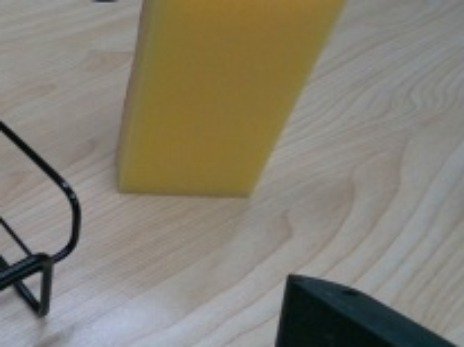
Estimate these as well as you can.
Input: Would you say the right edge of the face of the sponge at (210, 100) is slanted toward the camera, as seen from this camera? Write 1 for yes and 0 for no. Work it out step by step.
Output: Normal (right, down, forward): x=0.23, y=0.67, z=-0.70
Result: 0
